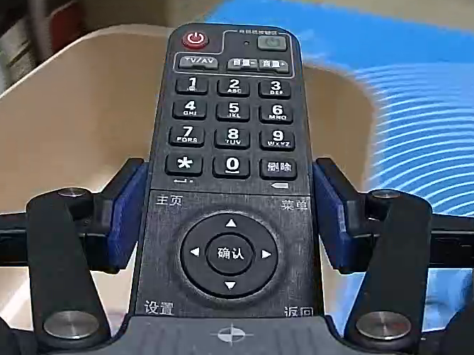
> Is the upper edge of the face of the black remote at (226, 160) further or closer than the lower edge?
Further
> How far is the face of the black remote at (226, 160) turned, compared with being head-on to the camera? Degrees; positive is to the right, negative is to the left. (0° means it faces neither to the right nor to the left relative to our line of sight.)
1
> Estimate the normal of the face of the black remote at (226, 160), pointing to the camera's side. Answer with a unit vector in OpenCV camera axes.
(0.03, -0.56, -0.83)
